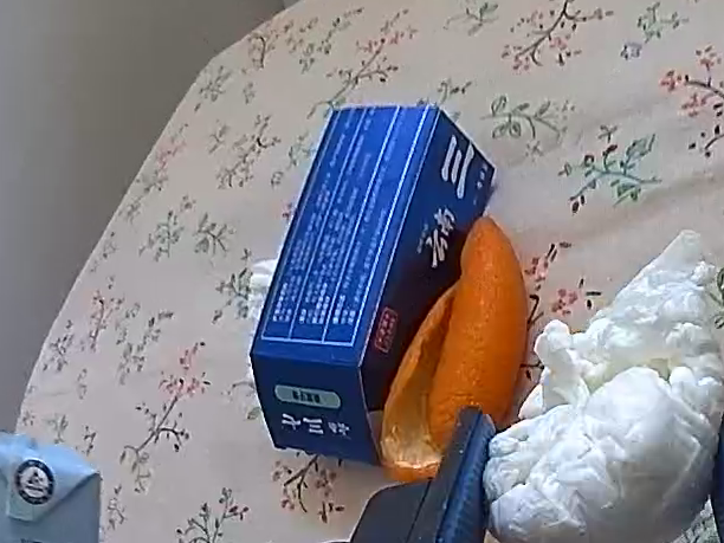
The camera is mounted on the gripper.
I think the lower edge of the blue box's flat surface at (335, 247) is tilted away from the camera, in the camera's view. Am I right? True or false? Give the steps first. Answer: Normal (right, down, forward): x=-0.55, y=-0.44, z=-0.71
Result: false
